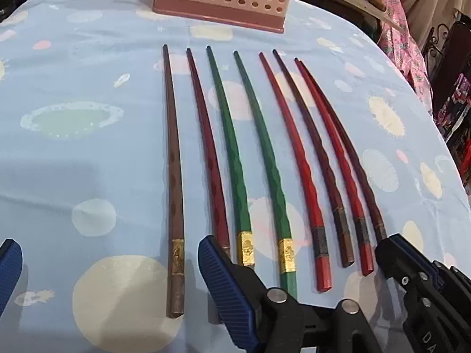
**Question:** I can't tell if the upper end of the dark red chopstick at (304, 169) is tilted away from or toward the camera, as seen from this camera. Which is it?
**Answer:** Away from the camera

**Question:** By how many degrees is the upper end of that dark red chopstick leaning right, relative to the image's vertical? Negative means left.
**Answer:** -15

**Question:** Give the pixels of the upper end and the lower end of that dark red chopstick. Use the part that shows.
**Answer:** (260, 53) and (325, 291)

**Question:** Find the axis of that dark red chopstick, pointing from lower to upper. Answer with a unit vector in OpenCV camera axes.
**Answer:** (-0.10, -0.81, 0.58)

